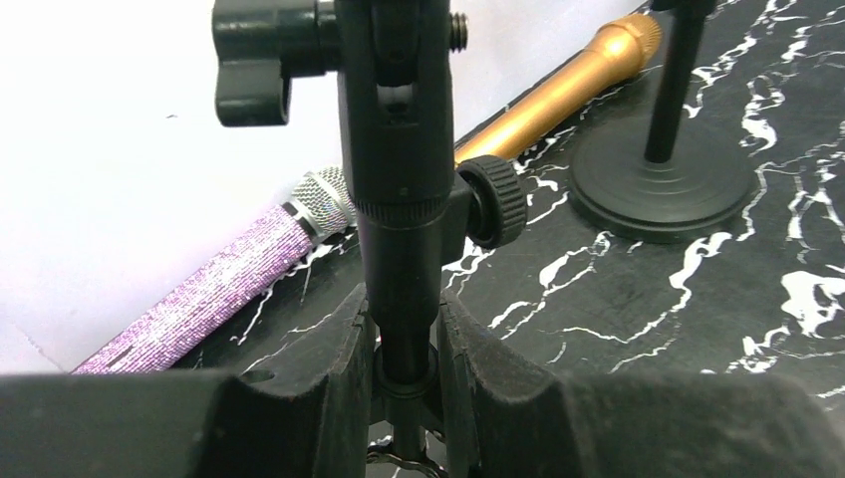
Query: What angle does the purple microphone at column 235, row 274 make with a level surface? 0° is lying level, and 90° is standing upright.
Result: 2°.
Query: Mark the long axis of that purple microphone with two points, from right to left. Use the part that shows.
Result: column 348, row 179 and column 94, row 393
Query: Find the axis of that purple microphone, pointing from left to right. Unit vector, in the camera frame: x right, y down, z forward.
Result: x=0.69, y=-0.66, z=0.29
